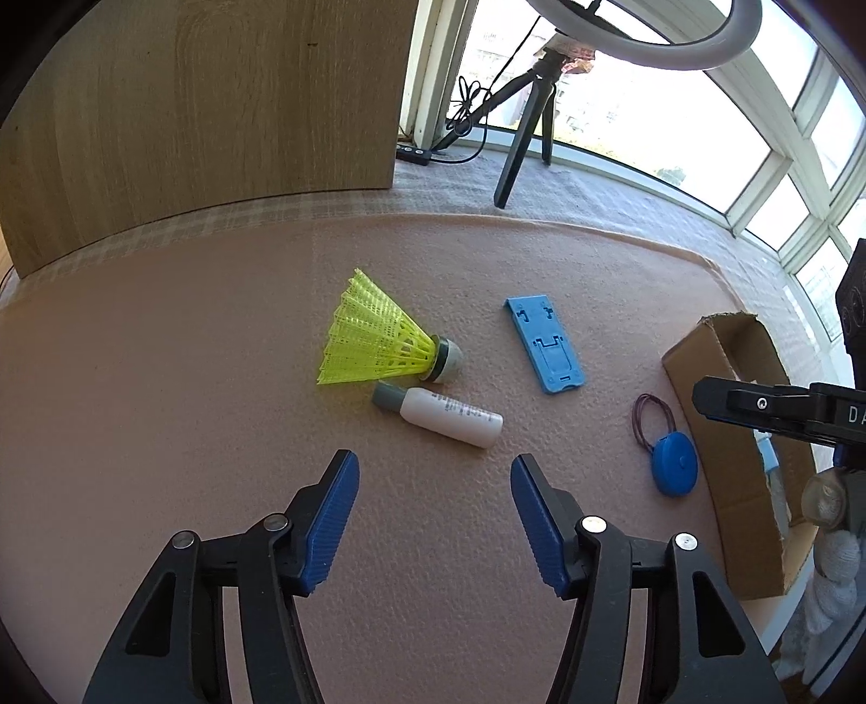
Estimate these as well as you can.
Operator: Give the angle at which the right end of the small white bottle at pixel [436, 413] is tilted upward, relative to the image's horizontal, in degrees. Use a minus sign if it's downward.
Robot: -20
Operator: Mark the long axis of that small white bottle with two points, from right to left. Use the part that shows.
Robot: [499, 436] and [373, 390]
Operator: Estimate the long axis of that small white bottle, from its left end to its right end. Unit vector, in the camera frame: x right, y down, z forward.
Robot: [0.94, 0.34, -0.06]
